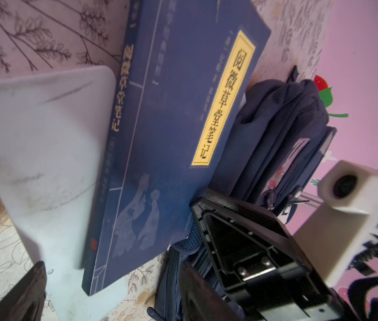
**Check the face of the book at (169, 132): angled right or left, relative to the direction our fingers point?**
right

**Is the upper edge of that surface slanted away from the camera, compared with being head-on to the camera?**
no

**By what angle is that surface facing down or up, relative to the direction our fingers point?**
1° up

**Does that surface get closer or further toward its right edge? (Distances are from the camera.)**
further

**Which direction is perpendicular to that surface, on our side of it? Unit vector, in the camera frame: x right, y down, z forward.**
[0.84, 0.32, -0.44]

